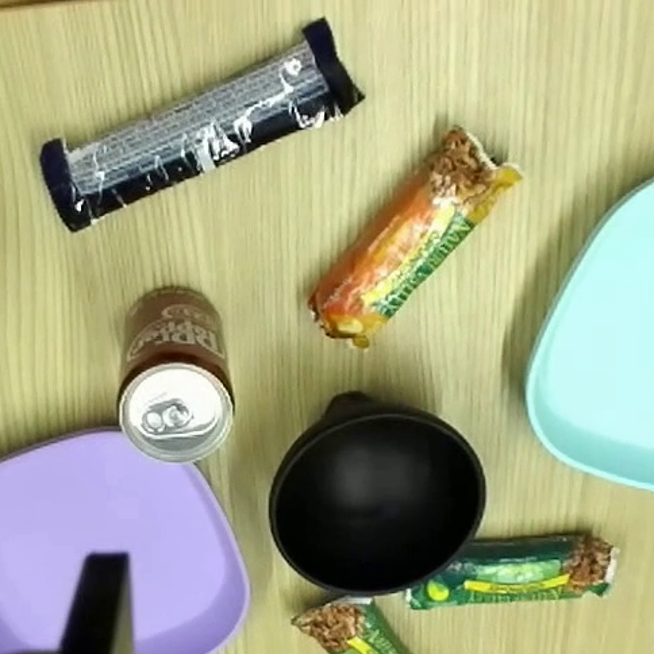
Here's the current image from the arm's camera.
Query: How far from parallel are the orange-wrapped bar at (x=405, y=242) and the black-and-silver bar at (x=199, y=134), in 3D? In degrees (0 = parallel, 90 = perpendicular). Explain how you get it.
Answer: Ends: upper (x=492, y=146); lower (x=324, y=332)
Axis, lower to upper (right, down, forward): x=0.66, y=-0.73, z=-0.17
Other ends: right (x=351, y=60); left (x=52, y=204)
Other axis, left to right: x=0.92, y=-0.39, z=0.01
Result: 27 degrees
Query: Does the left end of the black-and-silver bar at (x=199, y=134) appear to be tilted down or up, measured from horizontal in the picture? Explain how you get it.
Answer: Ends: left (x=52, y=204); right (x=351, y=60)
Result: Down
